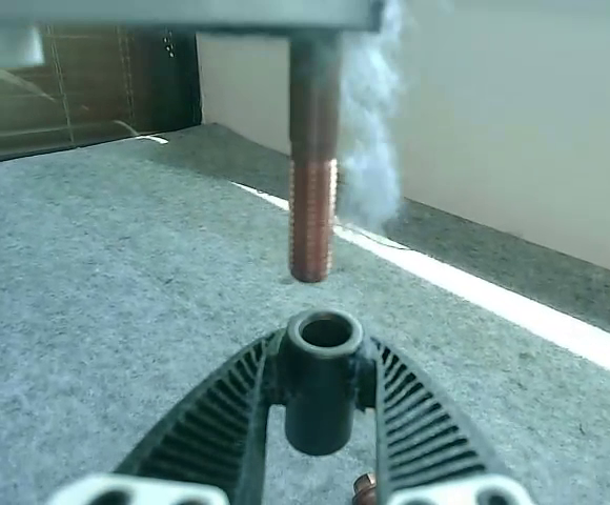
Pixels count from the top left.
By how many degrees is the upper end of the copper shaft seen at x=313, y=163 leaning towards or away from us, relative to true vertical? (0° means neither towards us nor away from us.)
Away from us by 6 degrees.
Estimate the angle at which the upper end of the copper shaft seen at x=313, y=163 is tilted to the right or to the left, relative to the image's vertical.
To the right by 3 degrees.
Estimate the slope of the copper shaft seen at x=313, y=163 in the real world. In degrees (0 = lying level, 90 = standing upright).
84 degrees.
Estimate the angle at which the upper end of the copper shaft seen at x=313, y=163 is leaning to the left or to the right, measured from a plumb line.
To the right by 2 degrees.
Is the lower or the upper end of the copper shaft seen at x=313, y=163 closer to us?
The upper end.
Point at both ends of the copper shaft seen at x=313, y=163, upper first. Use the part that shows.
x=321, y=32 and x=306, y=281
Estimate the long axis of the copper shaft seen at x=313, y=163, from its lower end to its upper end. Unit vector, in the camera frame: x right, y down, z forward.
(0.05, -0.91, -0.41)
